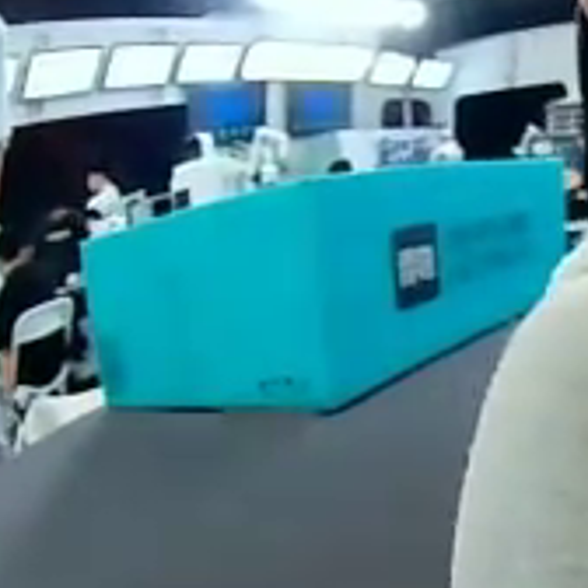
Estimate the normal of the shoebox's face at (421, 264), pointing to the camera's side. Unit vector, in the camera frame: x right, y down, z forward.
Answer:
[0.69, -0.05, -0.72]
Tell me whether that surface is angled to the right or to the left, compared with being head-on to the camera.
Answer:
right
